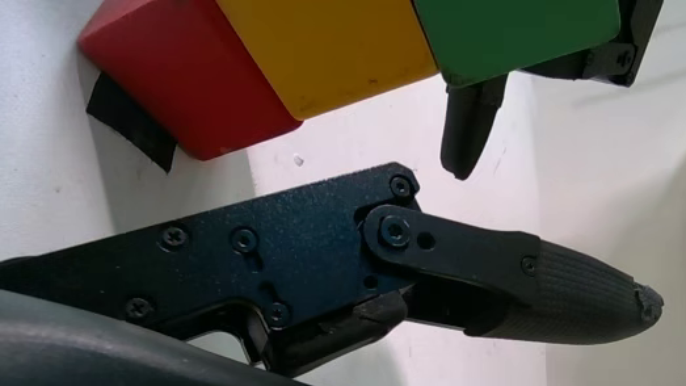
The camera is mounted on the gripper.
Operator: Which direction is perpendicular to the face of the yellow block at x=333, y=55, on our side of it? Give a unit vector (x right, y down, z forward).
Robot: [-0.22, 0.65, -0.72]
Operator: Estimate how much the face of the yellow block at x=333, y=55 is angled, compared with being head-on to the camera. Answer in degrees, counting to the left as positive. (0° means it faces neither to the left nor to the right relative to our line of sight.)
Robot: 16
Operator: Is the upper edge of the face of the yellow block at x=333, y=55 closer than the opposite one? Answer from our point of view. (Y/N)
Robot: Y
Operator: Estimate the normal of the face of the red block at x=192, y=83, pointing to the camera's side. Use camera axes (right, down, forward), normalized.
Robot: [-0.20, 0.68, -0.70]
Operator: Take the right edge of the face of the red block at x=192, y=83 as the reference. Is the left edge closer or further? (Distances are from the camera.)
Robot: Further
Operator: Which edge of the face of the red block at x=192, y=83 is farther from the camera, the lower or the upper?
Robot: Lower
